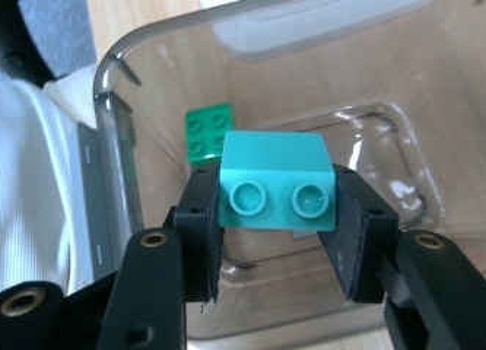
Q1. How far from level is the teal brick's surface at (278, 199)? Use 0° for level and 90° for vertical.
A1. 23°

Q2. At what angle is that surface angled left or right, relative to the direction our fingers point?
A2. Left by 3°

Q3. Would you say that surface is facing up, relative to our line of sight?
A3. No

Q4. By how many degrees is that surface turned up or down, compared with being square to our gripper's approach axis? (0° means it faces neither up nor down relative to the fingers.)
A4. Up by 10°

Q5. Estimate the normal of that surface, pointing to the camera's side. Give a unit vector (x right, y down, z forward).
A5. (-0.04, 0.14, -0.99)

